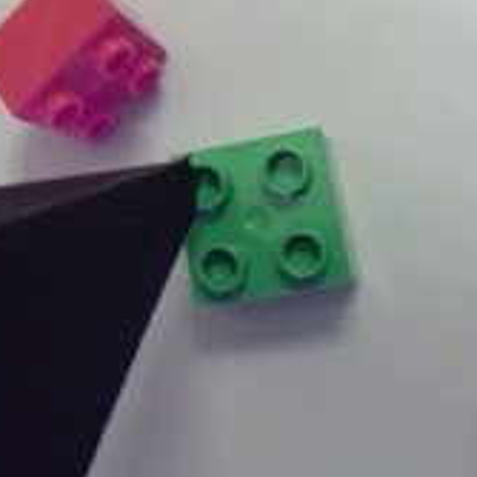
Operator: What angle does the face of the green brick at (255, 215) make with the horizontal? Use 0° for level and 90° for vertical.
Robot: 2 degrees.
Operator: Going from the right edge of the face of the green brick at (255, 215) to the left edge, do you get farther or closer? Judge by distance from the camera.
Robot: Farther.
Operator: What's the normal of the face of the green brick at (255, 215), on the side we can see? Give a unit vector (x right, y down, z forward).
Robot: x=-0.21, y=0.04, z=-0.98
